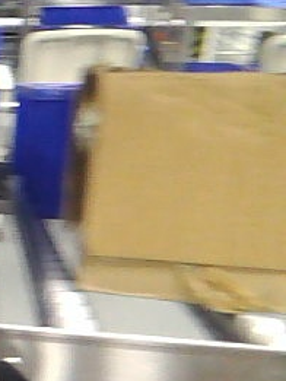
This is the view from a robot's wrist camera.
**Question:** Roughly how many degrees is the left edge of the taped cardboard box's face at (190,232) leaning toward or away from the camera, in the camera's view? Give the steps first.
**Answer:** Normal (right, down, forward): (0.17, -0.36, -0.92)
Result: Toward the camera by 13°

